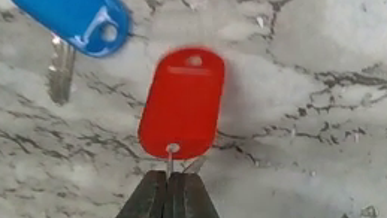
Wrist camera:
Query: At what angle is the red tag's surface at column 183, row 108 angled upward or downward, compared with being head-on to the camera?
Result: Upward by 37°.
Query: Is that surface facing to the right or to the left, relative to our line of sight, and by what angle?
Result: To the right by 14°.
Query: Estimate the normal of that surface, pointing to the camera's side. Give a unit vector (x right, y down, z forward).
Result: [0.20, -0.59, -0.78]
